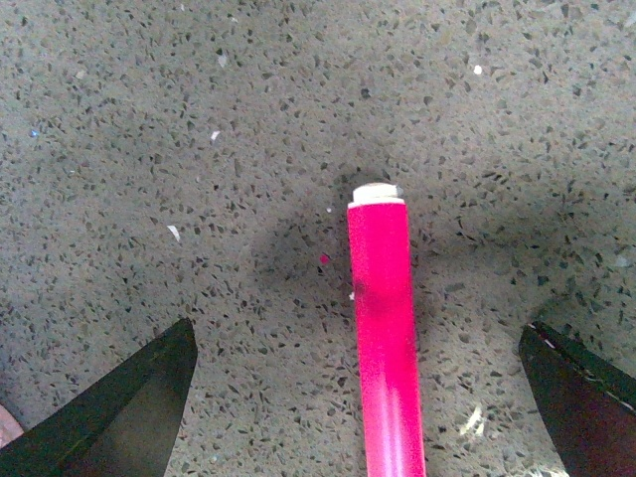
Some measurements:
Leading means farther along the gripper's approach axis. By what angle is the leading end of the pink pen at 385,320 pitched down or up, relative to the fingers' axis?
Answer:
59 deg up
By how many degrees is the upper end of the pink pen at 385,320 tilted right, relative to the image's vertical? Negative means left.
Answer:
-4
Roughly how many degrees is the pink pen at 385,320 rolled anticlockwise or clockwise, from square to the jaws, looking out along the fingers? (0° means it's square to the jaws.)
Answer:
6 deg anticlockwise
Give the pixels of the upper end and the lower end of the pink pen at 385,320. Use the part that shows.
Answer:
374,183 and 396,476
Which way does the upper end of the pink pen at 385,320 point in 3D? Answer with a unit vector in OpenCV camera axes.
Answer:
[-0.07, -1.00, 0.03]
